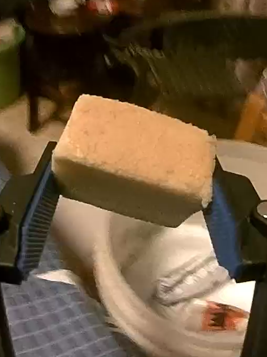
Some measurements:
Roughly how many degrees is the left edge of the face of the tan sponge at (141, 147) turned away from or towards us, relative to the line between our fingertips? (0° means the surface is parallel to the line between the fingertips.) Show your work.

Normal (right, down, forward): x=0.18, y=-0.41, z=-0.89
Line between the fingertips: x=1.00, y=0.00, z=0.02
Result: 9 degrees towards us

